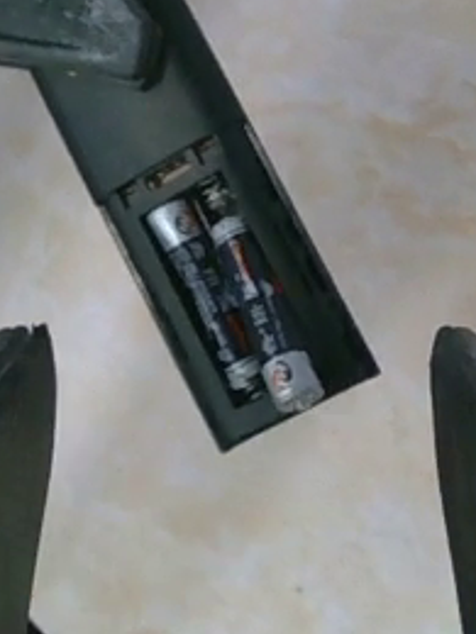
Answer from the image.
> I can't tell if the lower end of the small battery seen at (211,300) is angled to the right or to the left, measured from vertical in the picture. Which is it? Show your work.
Ends: lower (255,399); upper (166,202)
Result: To the right
